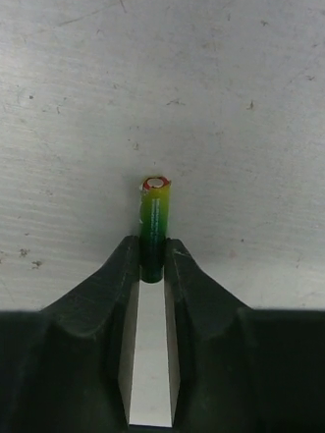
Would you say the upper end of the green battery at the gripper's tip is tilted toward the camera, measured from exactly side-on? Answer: yes
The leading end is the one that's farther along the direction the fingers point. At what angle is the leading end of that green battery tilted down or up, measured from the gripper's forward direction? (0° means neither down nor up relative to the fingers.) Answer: up by 66°
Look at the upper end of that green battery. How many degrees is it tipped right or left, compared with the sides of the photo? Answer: right by 2°
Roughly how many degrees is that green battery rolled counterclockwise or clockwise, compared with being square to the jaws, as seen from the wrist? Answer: clockwise by 2°
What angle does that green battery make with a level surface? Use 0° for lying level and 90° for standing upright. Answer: 6°
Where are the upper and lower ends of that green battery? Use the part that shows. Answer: [155, 176] and [151, 282]
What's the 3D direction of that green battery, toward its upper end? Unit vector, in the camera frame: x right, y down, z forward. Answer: x=0.04, y=-0.88, z=-0.48
